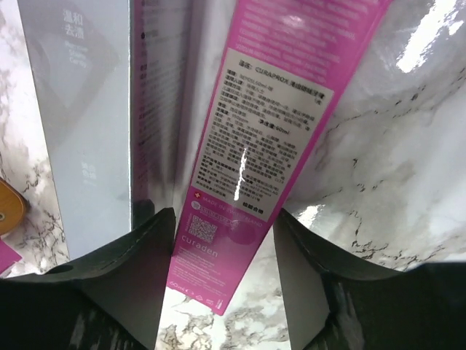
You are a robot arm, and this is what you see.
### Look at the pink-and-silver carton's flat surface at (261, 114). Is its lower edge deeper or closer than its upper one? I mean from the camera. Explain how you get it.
Normal (right, down, forward): x=-0.27, y=0.44, z=-0.86
Result: deeper

